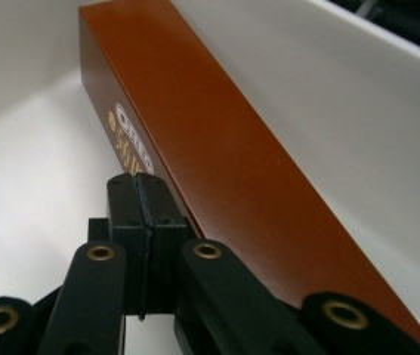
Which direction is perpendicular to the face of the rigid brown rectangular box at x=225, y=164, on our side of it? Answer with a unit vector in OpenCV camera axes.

x=0.28, y=-0.48, z=-0.83

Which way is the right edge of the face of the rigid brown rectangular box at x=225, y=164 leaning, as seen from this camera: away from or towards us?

Away

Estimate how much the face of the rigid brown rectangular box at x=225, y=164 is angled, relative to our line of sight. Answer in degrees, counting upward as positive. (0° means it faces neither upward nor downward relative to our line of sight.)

33

